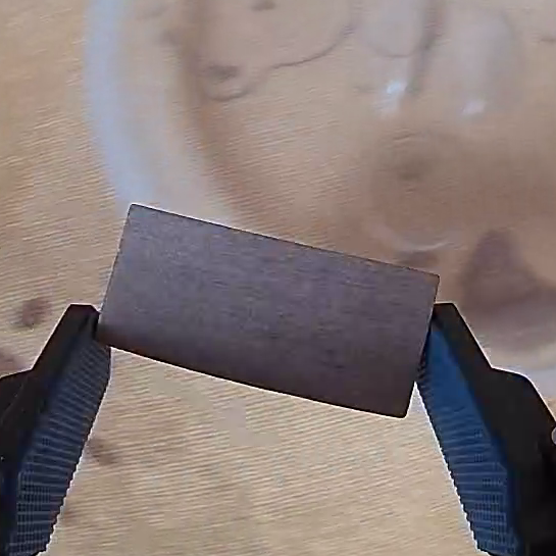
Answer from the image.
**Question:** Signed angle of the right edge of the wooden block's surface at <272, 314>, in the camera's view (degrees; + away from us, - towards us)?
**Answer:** -2

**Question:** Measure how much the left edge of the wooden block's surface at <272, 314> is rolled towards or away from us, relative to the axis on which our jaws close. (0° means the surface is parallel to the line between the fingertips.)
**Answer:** 3 deg away from us

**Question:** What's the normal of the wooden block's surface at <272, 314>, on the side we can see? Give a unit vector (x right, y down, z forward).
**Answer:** (-0.03, -0.04, -1.00)

